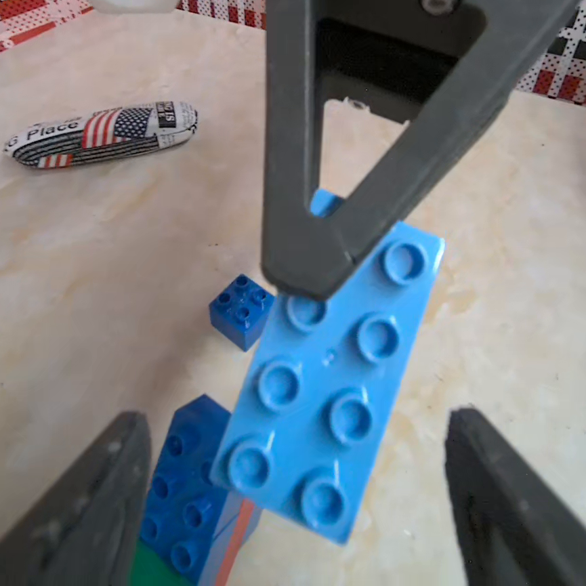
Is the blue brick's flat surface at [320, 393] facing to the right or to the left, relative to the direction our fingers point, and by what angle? left by 7°
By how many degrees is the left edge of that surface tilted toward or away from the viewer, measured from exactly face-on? away by 3°
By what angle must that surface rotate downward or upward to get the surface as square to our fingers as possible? turn it down by 37°
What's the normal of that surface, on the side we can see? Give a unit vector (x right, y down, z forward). (-0.10, 0.07, -0.99)
